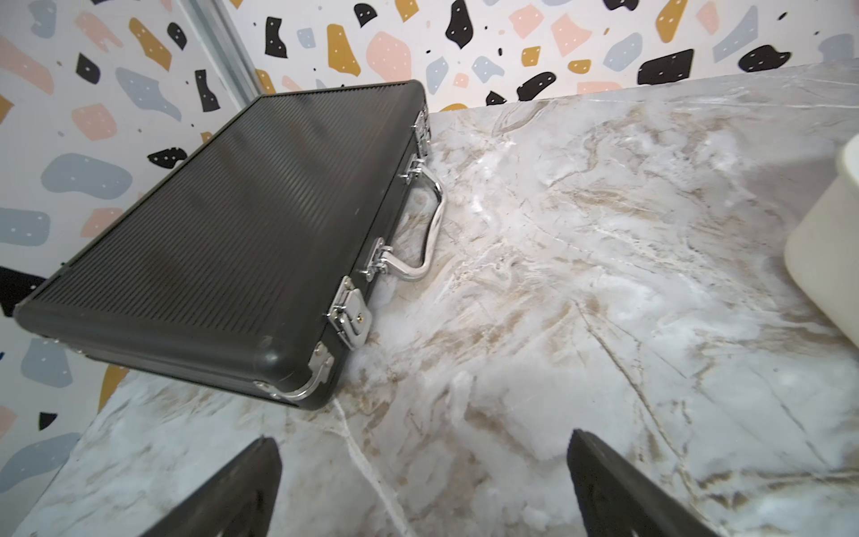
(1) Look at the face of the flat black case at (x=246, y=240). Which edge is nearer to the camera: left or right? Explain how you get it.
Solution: Normal (right, down, forward): [-0.13, -0.66, -0.74]
Result: Right
